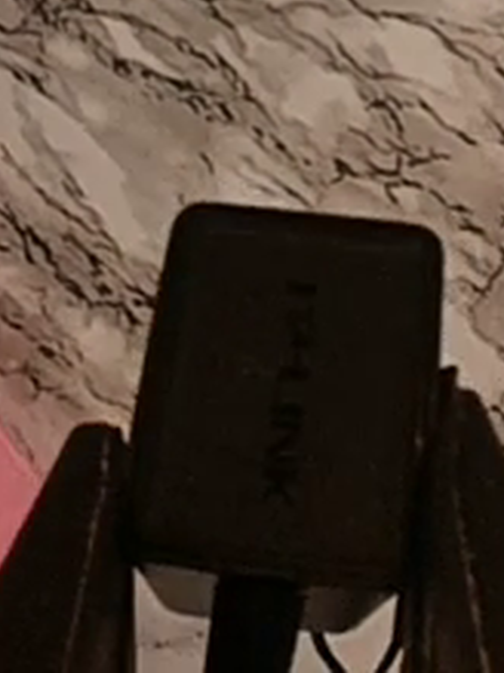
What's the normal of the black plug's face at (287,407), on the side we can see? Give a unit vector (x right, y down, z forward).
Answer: x=-0.05, y=-0.35, z=-0.94
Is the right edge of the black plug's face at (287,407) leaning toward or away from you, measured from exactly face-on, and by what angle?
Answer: 1° toward me
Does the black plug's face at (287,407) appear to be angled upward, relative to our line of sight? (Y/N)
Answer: Y
